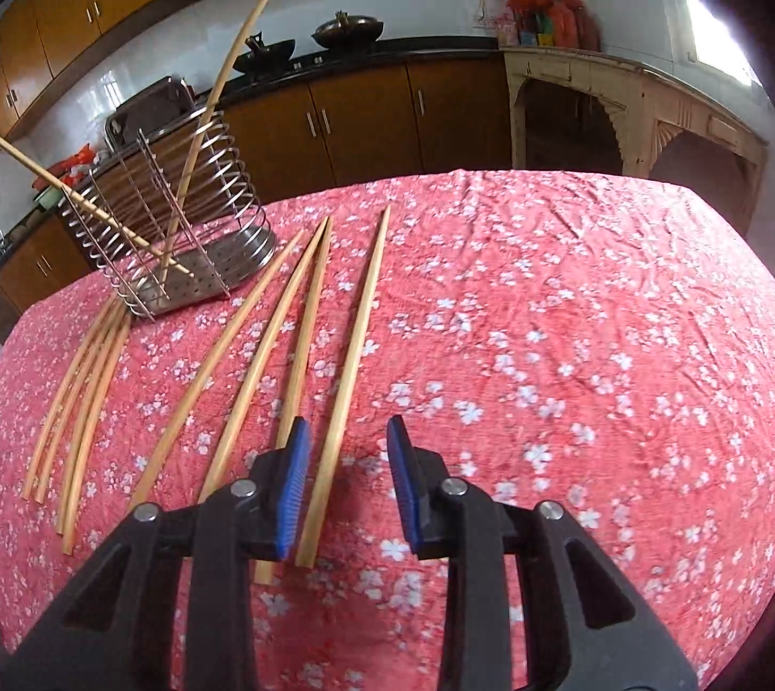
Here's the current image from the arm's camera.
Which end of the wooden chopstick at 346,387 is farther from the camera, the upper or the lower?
Upper
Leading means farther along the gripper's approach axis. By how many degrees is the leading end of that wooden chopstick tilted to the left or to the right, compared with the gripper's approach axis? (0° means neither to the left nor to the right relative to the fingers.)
14° right
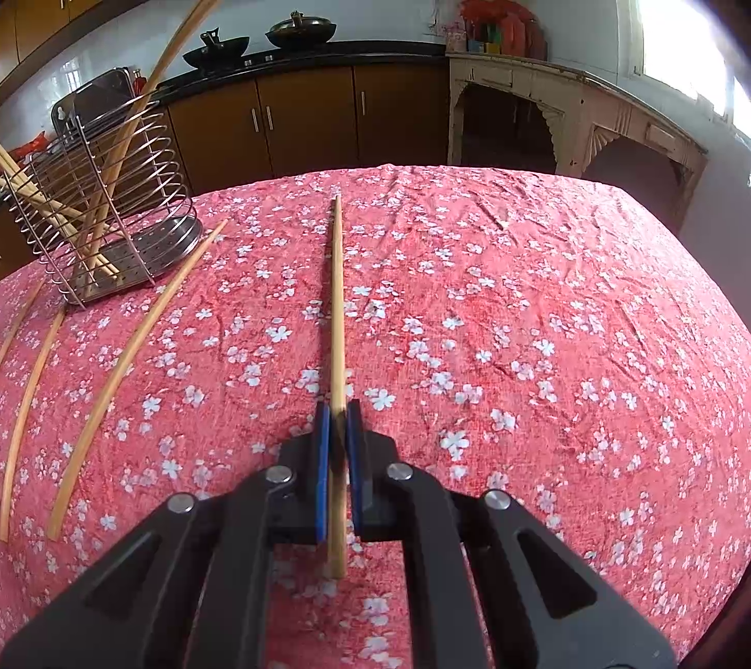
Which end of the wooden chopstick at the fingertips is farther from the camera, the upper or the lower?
Upper
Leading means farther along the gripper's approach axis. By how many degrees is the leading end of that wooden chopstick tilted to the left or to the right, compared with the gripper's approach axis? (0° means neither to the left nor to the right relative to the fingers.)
0°
